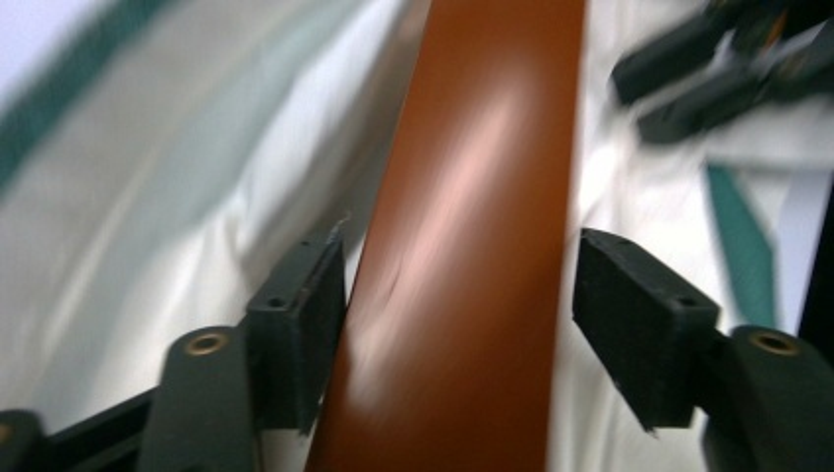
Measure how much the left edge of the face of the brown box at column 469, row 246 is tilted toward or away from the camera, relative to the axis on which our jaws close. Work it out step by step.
Normal (right, down, forward): (-0.01, -0.31, -0.95)
Line between the fingertips: (1.00, 0.00, 0.00)
Result: 0°
